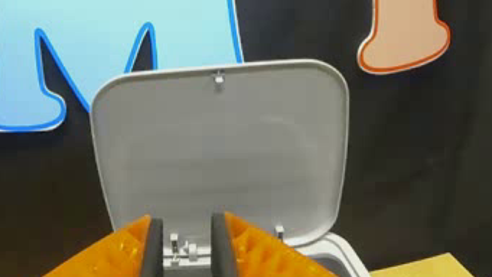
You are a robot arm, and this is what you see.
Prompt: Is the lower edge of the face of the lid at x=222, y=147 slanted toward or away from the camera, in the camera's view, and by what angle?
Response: Away by 30 degrees.

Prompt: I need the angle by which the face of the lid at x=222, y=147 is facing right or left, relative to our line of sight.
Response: Right by 3 degrees.

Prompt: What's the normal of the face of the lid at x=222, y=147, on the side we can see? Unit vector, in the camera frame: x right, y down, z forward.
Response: [0.09, 0.47, -0.88]

